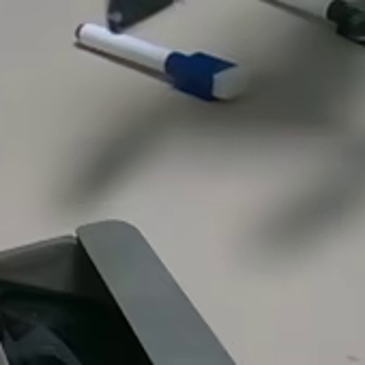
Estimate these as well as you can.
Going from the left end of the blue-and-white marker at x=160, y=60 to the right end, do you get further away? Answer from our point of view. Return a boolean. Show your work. Ends: right x=245, y=91; left x=76, y=31
Axis, left to right (right, down, forward): (0.58, 0.31, -0.75)
Result: false
